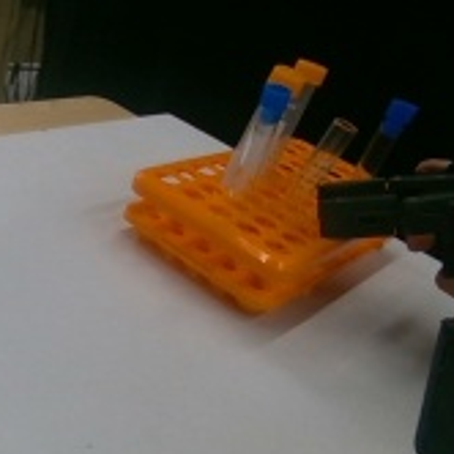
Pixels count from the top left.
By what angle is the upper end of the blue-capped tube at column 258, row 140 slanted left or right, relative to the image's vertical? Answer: Right by 26 deg
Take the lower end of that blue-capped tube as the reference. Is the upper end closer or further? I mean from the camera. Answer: Closer
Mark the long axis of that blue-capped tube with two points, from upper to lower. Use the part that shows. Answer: column 284, row 85 and column 233, row 192
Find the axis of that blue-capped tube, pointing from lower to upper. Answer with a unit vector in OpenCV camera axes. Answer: (0.30, -0.64, -0.71)
